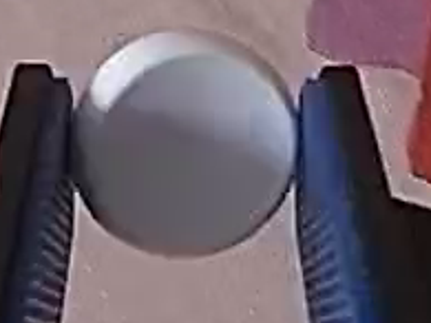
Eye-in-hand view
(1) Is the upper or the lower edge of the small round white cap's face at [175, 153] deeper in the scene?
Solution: The lower edge.
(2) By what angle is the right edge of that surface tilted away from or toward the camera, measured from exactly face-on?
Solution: Away from the camera by 3 degrees.
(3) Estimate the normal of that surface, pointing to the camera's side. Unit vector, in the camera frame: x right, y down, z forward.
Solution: (0.09, 0.21, -0.97)
